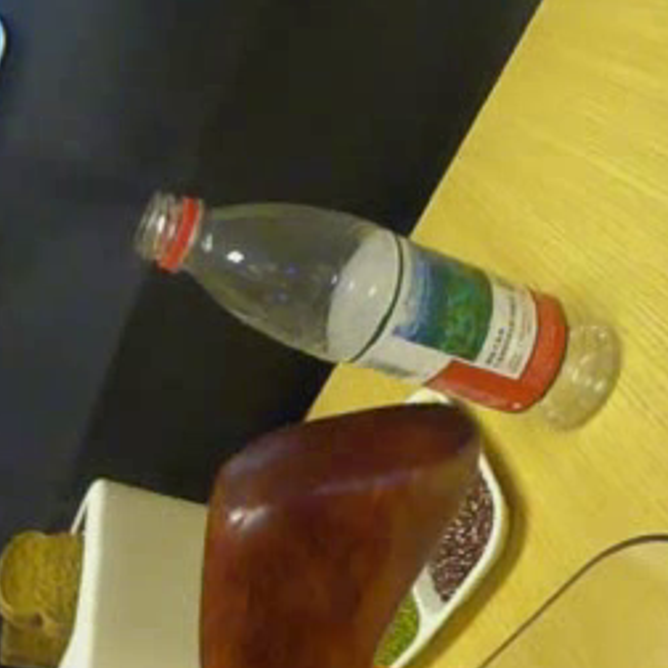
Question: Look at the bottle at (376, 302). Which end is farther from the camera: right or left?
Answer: Right.

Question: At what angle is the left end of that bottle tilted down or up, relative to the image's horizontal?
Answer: Up by 20°.

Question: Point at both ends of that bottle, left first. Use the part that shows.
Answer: (139, 220) and (611, 387)

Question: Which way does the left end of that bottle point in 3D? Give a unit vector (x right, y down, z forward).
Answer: x=-0.92, y=-0.36, z=-0.18

